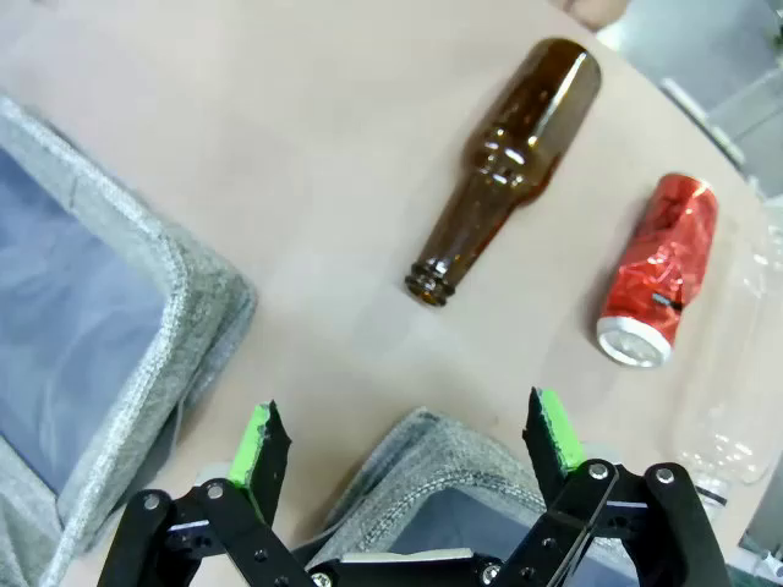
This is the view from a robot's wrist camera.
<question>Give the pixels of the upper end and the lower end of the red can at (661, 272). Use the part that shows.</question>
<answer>(695, 177) and (621, 364)</answer>
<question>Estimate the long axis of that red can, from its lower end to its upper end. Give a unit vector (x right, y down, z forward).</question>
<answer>[0.55, -0.81, 0.19]</answer>
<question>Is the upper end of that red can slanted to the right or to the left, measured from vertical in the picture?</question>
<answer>right</answer>
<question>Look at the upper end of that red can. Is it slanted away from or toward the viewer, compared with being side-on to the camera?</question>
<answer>away</answer>
